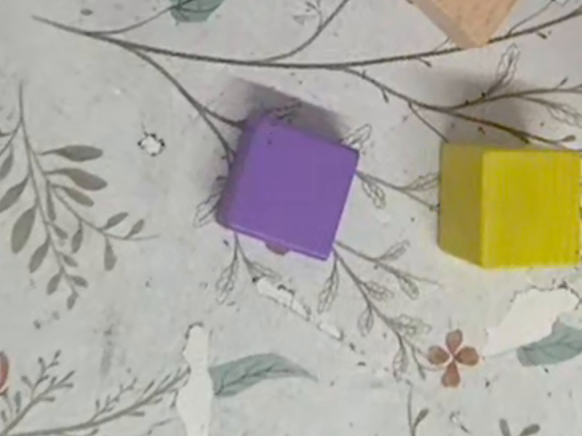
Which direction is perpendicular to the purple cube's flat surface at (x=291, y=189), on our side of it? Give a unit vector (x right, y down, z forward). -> (0.24, 0.13, -0.96)
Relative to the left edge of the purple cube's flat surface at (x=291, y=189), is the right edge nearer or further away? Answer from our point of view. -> further away
